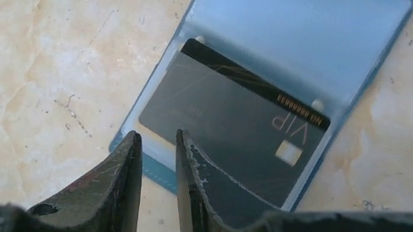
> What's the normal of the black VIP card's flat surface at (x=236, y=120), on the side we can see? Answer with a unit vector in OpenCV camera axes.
[-0.06, 0.03, -1.00]
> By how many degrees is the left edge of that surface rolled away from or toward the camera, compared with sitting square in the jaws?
Away from the camera by 10 degrees.
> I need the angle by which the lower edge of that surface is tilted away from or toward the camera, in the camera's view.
Away from the camera by 2 degrees.
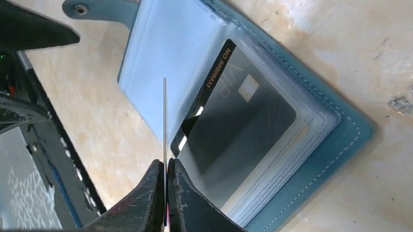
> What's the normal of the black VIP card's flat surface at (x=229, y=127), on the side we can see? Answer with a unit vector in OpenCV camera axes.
[-0.76, 0.10, -0.64]
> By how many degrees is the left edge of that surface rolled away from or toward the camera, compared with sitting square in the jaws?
Away from the camera by 55 degrees.
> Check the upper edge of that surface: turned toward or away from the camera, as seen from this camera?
Toward the camera.
